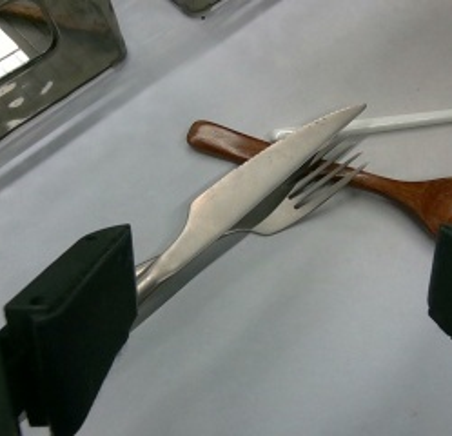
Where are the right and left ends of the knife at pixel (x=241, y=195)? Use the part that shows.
(x=356, y=96) and (x=127, y=293)
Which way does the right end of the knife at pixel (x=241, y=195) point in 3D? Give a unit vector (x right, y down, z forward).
[0.75, -0.65, 0.11]
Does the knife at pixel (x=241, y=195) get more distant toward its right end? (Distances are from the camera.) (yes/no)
yes
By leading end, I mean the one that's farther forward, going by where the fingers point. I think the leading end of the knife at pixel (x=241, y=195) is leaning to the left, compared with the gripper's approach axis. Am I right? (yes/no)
no
